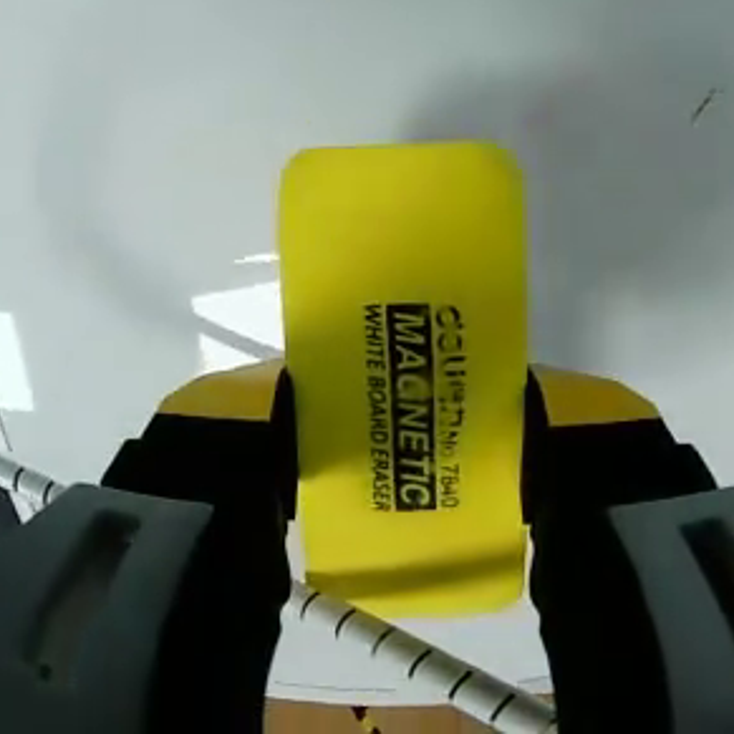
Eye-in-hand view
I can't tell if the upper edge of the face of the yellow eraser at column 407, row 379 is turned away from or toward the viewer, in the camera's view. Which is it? toward the viewer
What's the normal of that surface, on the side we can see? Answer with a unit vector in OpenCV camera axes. [-0.09, 0.22, -0.97]
